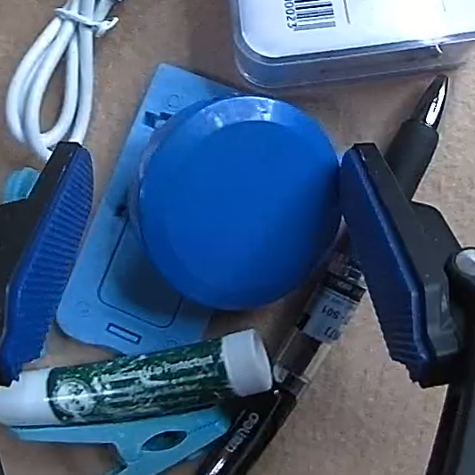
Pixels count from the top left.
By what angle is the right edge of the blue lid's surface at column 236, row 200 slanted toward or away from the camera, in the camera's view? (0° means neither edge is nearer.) Away by 6 degrees
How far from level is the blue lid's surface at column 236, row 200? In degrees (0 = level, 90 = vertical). 17 degrees
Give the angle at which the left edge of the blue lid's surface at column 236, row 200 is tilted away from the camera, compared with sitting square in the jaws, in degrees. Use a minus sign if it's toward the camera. -3
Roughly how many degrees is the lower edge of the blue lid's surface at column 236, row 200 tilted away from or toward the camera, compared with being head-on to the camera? Away by 12 degrees
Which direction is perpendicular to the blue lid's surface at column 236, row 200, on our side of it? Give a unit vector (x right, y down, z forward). x=0.10, y=0.26, z=-0.96
